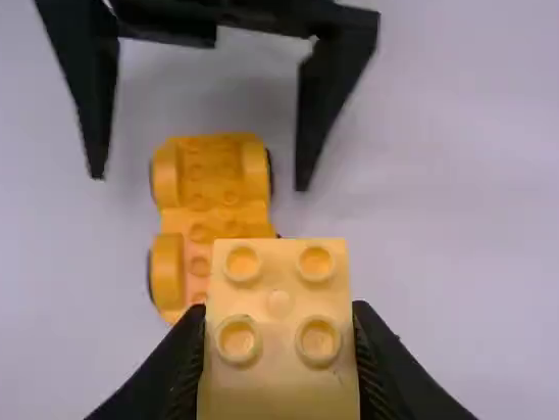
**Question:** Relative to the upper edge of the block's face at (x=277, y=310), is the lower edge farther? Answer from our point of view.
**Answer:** No

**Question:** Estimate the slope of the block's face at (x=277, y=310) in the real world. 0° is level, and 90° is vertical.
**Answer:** 5°

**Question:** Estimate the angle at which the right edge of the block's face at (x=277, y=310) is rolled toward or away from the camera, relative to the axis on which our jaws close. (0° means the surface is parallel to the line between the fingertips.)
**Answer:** Away by 2°

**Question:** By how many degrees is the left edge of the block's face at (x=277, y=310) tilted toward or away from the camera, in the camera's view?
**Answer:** Toward by 1°

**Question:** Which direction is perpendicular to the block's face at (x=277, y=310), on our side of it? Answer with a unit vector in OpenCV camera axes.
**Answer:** [0.01, -0.45, -0.89]

